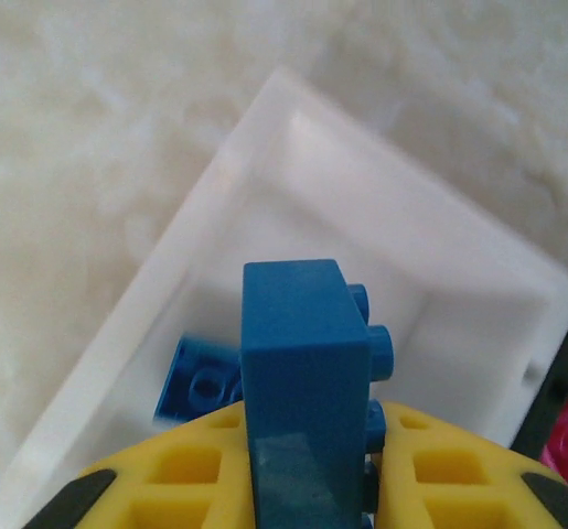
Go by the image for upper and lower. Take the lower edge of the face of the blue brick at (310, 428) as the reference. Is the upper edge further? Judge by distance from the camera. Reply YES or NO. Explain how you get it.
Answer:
Normal (right, down, forward): (0.05, 0.33, -0.94)
Result: NO
